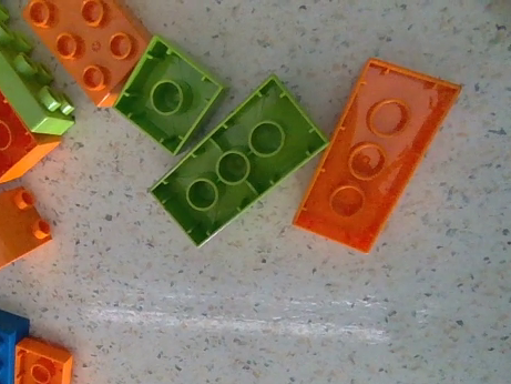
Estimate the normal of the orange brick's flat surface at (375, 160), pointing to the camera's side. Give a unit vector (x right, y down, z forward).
x=-0.10, y=0.11, z=-0.99

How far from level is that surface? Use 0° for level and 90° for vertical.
4 degrees

